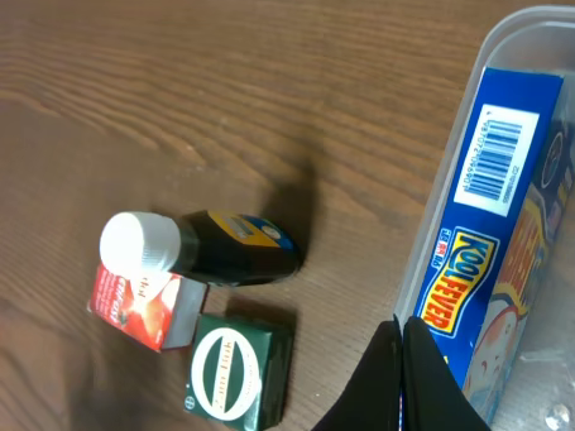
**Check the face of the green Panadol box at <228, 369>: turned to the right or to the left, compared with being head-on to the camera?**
left

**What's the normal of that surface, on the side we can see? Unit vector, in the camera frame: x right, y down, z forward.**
x=-0.62, y=-0.14, z=-0.77

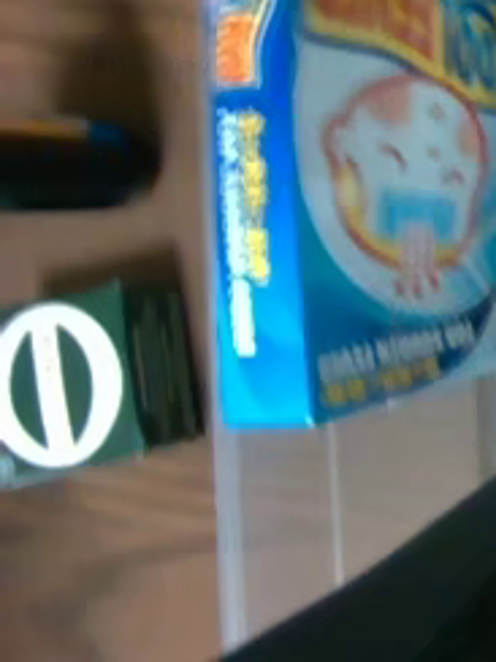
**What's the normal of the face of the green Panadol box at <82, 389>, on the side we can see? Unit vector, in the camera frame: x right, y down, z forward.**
x=-0.68, y=0.07, z=-0.73

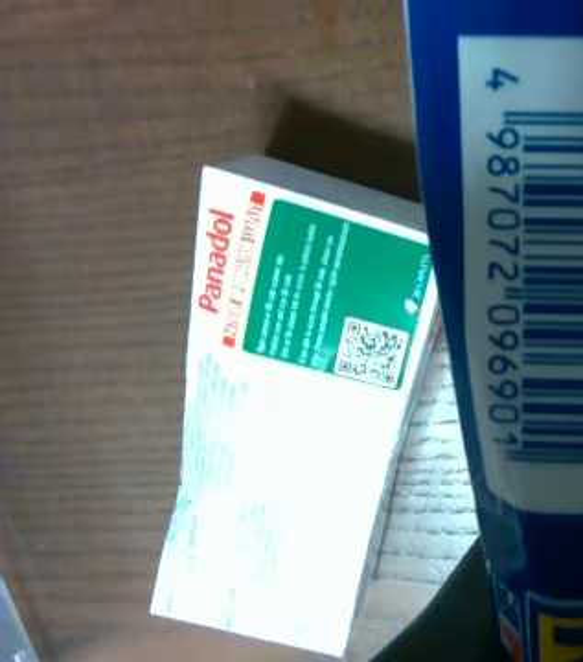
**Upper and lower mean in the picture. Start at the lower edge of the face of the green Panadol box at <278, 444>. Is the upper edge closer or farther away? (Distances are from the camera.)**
closer

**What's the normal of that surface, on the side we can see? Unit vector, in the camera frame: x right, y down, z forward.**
x=-0.40, y=0.36, z=-0.84

